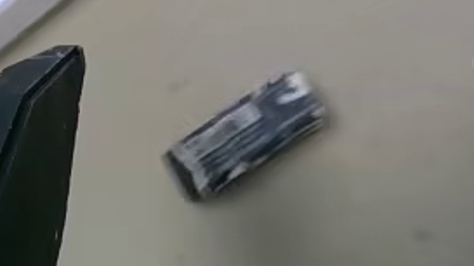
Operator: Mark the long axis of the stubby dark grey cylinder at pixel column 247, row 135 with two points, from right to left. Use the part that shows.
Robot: column 317, row 89 and column 177, row 181
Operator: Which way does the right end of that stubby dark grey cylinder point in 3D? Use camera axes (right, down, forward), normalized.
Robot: x=0.84, y=-0.54, z=0.05
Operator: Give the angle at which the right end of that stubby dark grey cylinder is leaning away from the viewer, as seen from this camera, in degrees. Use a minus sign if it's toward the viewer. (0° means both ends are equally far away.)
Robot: 4
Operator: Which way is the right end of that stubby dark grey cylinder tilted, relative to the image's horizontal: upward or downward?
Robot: upward
